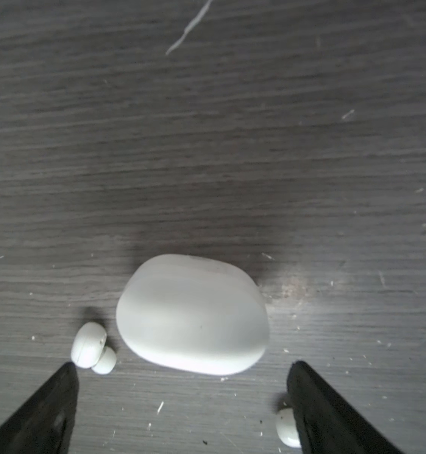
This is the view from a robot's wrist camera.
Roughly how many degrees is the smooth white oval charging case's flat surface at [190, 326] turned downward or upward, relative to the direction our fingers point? 10° upward
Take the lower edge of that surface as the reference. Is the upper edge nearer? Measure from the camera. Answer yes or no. yes
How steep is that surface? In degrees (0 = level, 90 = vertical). 6°
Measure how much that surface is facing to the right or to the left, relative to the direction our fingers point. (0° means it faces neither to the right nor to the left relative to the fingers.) 2° to the left
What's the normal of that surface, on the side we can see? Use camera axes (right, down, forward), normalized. [0.07, 0.28, -0.96]
